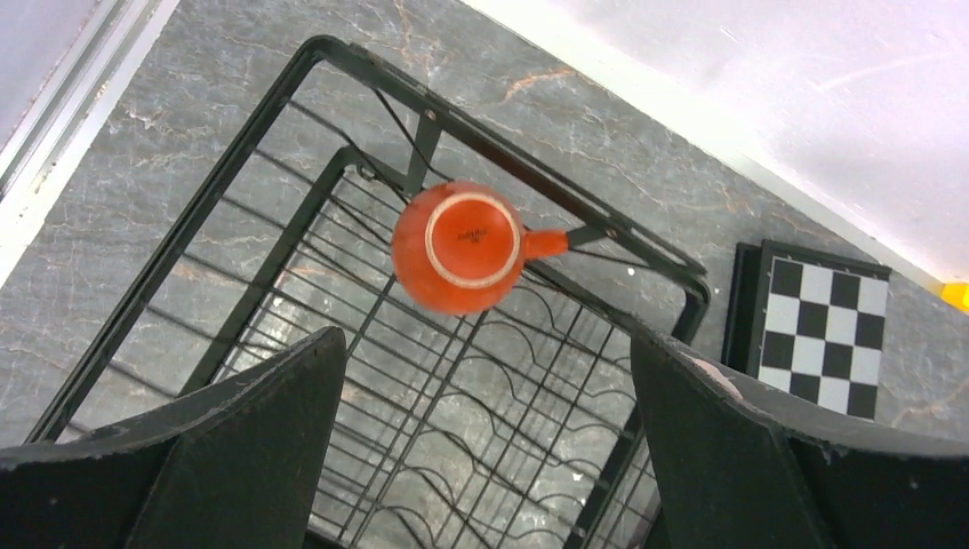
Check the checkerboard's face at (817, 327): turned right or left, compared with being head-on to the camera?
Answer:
right
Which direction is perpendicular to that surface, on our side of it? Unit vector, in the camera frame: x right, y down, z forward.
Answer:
[0.19, -0.04, -0.98]
